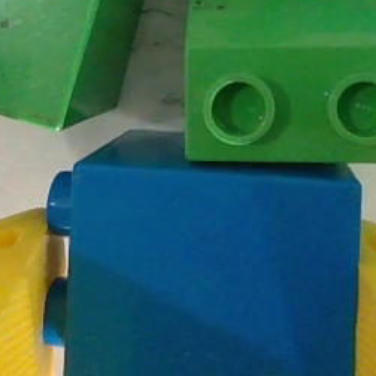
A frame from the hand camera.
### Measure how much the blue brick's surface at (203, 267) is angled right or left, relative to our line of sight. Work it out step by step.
Normal (right, down, forward): (-0.11, 0.25, -0.96)
Result: 5 degrees left.

